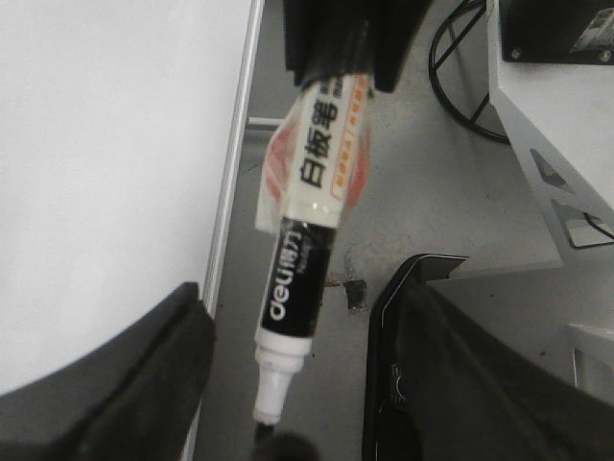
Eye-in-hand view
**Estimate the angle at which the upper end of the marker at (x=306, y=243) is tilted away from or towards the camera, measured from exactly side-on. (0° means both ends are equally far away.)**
2° towards

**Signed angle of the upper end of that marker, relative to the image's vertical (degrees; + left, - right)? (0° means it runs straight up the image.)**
-13

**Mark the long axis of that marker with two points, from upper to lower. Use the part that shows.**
(x=345, y=70) and (x=264, y=426)

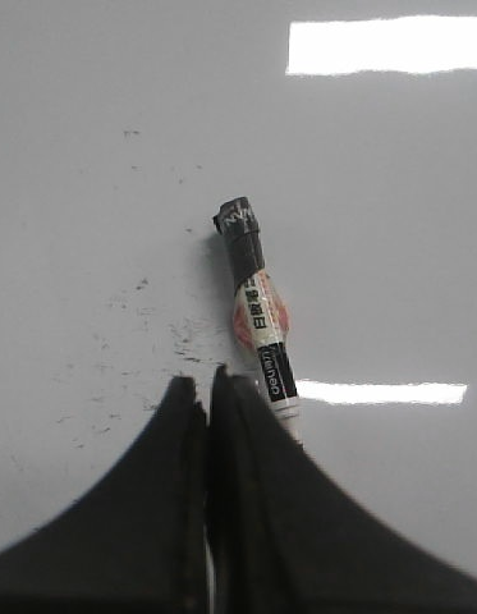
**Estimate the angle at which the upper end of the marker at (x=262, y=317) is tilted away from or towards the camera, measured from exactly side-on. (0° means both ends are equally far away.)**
7° away

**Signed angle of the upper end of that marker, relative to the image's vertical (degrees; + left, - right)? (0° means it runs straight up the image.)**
14

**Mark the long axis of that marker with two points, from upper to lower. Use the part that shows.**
(x=232, y=199) and (x=293, y=440)

